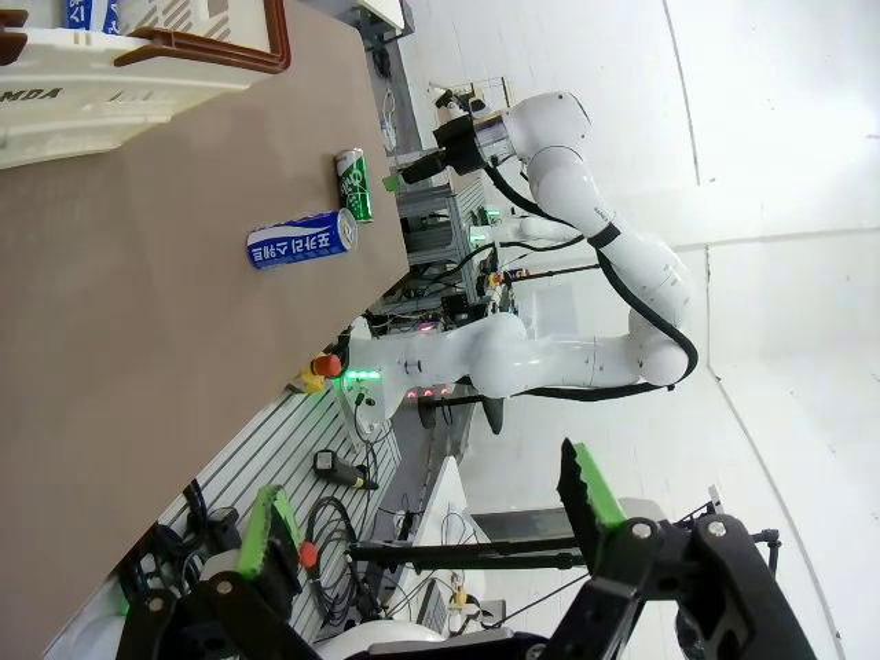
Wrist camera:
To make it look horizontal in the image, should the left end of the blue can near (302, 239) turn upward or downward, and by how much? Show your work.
Ends: left (247, 251); right (357, 229)
Result: turn it 11 degrees up
